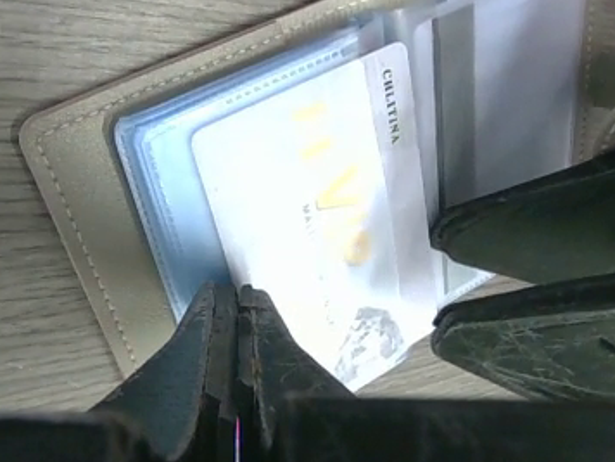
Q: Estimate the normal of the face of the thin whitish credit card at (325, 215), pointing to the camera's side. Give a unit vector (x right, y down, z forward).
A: (0.56, 0.34, -0.76)
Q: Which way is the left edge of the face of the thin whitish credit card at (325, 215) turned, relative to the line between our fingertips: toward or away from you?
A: Toward me.
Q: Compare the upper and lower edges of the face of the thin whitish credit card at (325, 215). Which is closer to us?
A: The upper edge.
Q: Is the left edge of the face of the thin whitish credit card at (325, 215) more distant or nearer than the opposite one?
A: Nearer.
